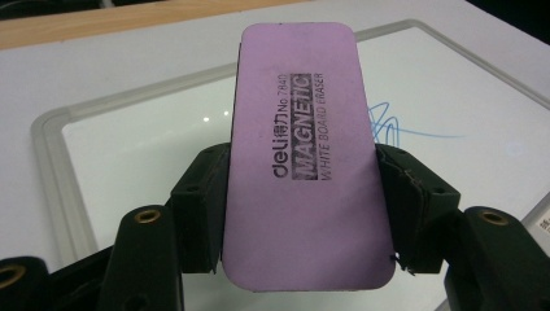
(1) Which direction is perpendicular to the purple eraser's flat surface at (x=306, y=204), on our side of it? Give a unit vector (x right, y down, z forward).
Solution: [0.00, -0.31, -0.95]
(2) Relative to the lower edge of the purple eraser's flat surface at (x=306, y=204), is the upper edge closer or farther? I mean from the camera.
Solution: Farther
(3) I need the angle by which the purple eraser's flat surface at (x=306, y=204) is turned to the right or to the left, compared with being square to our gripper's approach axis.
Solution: 0°
